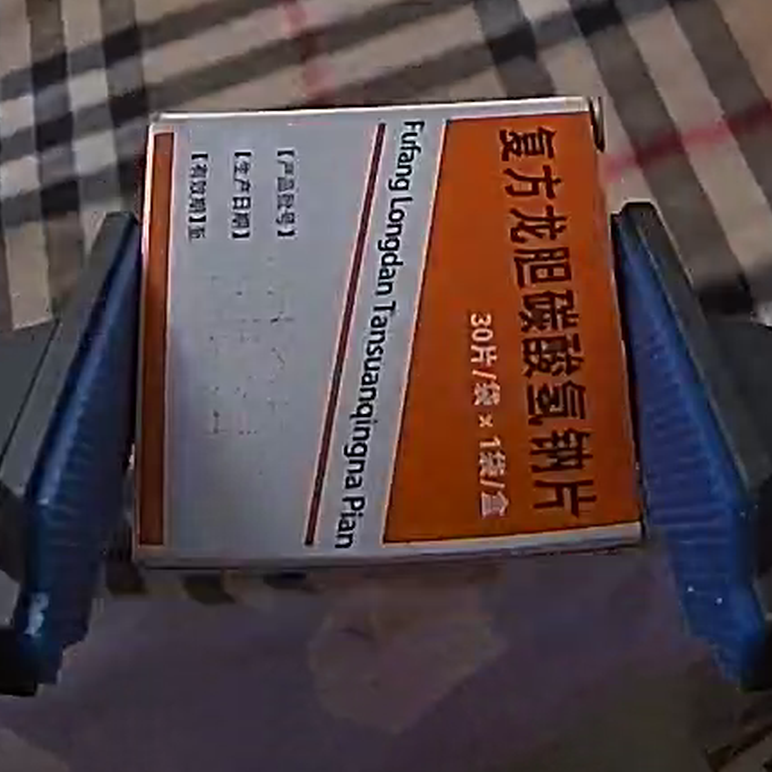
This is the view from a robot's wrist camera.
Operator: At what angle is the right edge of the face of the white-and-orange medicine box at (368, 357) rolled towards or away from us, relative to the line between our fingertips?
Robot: 3° towards
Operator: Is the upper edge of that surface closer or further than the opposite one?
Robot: further
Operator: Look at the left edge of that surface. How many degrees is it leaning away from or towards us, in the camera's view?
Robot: 4° away
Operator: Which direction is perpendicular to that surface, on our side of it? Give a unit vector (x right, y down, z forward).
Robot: (-0.05, -0.25, -0.97)
